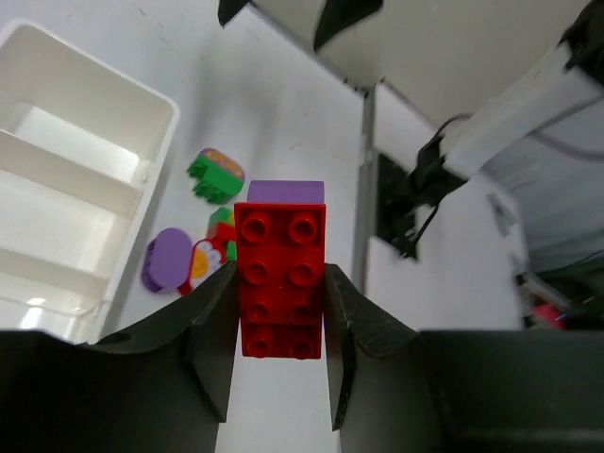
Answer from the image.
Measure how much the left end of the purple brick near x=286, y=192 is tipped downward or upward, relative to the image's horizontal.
1° up

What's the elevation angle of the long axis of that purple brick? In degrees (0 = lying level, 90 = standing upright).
42°

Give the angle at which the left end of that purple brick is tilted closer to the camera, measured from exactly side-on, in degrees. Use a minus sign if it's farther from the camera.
-8

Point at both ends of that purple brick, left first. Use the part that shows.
x=247, y=192 and x=324, y=193

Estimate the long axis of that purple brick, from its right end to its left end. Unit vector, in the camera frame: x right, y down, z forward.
(-1.00, -0.02, 0.09)

